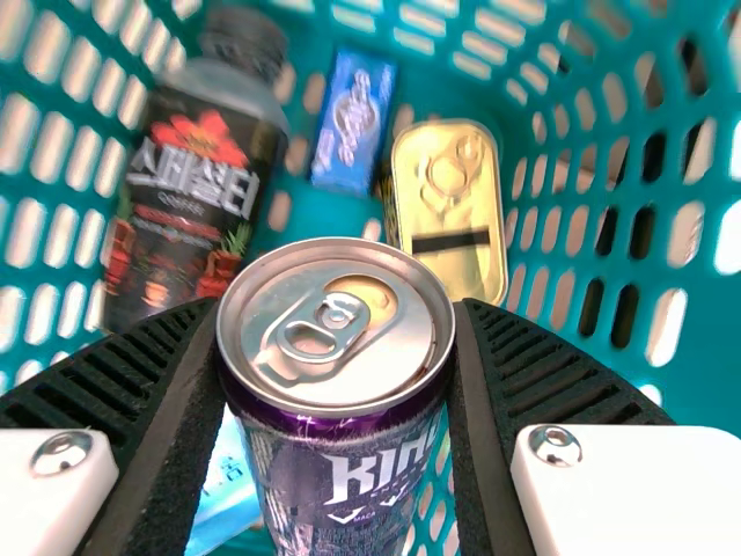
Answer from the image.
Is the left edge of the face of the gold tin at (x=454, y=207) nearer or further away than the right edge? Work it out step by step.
Normal (right, down, forward): [0.13, 0.08, -0.99]
Result: Nearer
